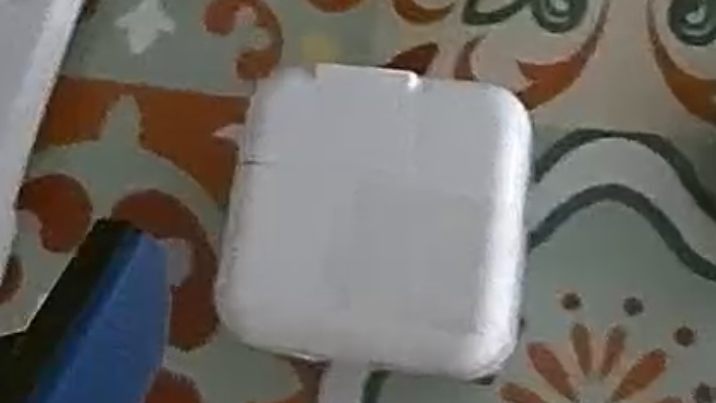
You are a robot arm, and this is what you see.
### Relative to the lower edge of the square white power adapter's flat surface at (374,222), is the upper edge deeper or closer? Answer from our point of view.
Deeper.

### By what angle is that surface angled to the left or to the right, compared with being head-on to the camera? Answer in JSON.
{"direction": "left", "degrees": 9}

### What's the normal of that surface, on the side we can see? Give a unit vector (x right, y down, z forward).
x=-0.17, y=-0.21, z=-0.96

